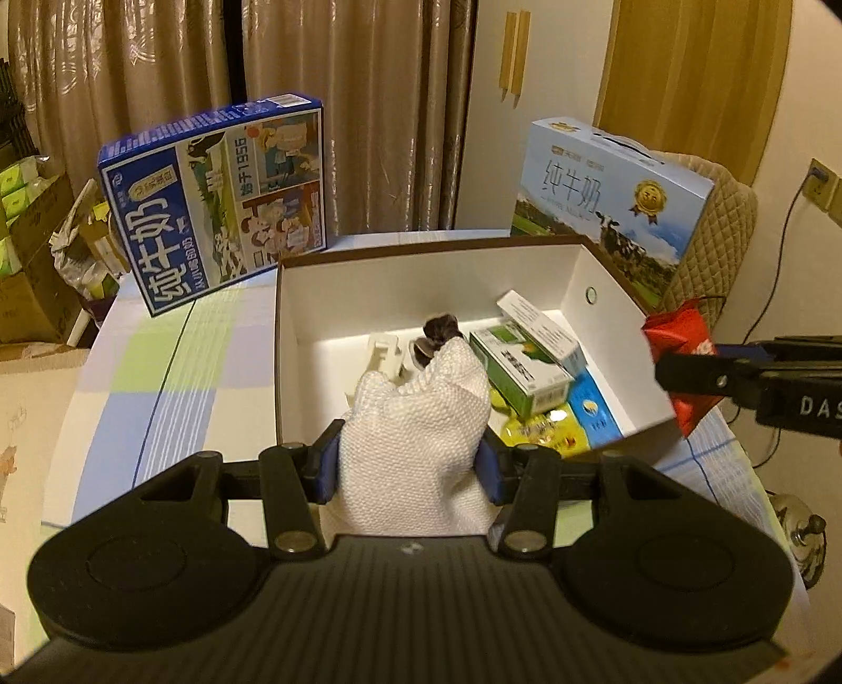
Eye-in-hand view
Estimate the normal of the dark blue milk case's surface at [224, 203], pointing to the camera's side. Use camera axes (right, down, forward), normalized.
x=0.61, y=0.61, z=-0.50
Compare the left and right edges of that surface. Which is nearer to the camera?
the left edge
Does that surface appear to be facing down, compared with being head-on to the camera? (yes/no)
yes
